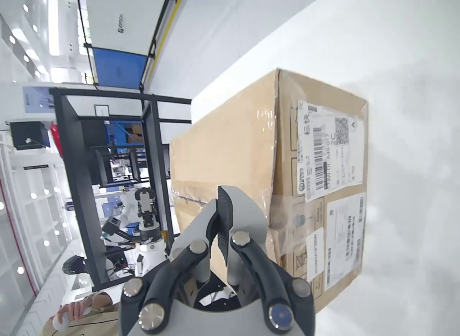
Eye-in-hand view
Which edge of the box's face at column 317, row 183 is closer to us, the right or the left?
Left.

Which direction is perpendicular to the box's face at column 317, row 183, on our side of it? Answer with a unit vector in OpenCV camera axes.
x=0.49, y=0.04, z=-0.87

